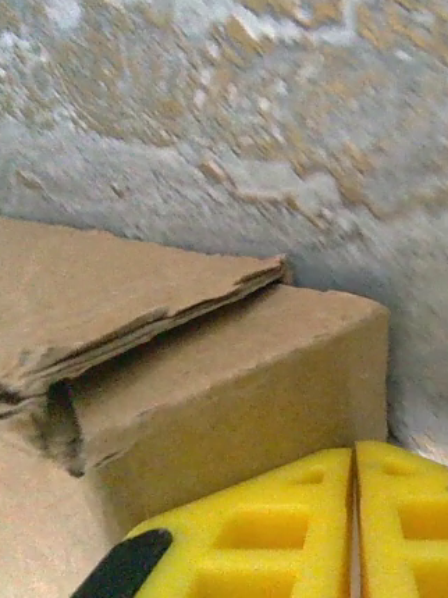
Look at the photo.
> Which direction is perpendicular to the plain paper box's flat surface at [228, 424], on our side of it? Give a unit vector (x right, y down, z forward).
x=0.48, y=0.30, z=-0.82
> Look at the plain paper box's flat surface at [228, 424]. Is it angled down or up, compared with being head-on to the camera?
Down.
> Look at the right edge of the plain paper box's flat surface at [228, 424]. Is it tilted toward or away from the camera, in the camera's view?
Away.
